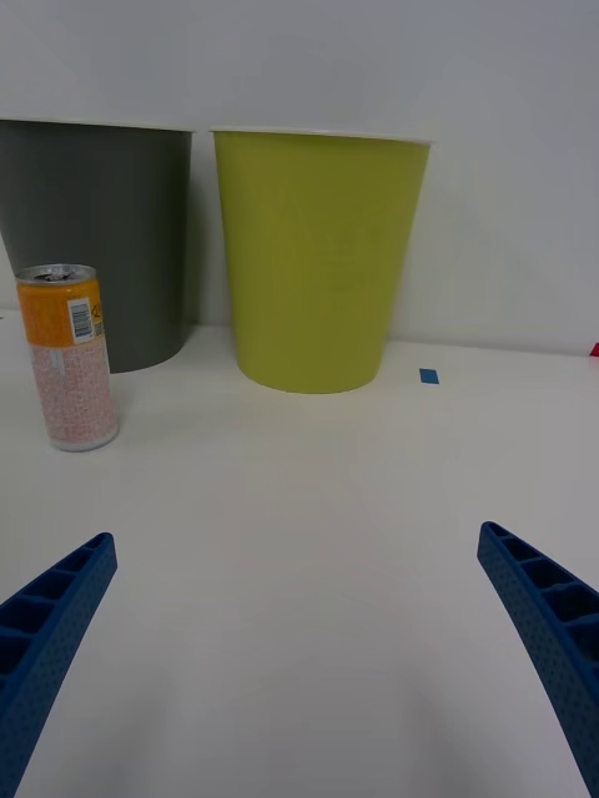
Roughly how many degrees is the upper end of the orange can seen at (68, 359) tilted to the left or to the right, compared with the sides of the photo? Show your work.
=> Ends: upper (50, 265); lower (86, 450)
Result: 11° left
